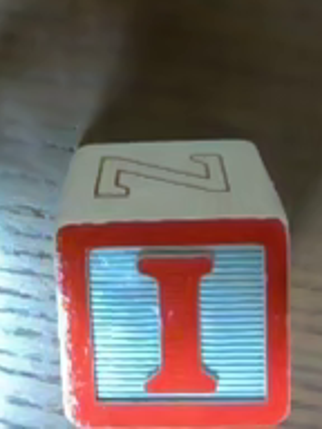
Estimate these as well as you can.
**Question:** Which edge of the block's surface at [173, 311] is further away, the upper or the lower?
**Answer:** the lower edge

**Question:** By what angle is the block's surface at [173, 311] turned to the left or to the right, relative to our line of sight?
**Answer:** 2° to the right

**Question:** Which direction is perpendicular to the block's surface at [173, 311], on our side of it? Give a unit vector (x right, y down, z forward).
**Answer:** x=0.02, y=0.41, z=-0.91

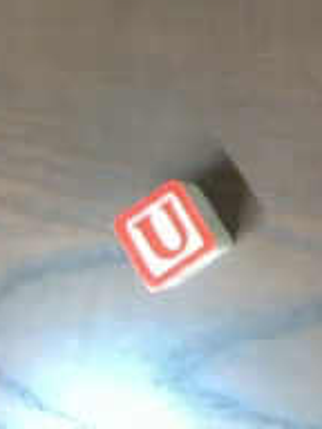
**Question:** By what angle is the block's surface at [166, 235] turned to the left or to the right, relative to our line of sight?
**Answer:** 17° to the left

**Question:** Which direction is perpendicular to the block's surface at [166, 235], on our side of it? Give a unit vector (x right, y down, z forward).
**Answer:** x=-0.30, y=0.02, z=-0.95

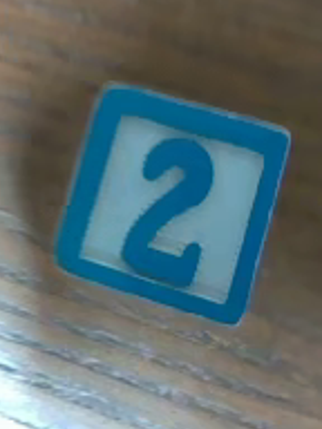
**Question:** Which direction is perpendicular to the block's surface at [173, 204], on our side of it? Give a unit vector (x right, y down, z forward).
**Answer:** x=-0.05, y=0.06, z=-1.00

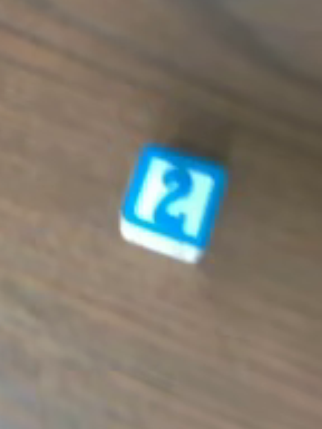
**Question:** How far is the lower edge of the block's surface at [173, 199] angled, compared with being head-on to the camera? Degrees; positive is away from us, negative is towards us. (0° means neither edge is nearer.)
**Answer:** -15

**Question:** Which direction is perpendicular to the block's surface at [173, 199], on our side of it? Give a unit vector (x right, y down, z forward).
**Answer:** x=0.06, y=-0.23, z=-0.97

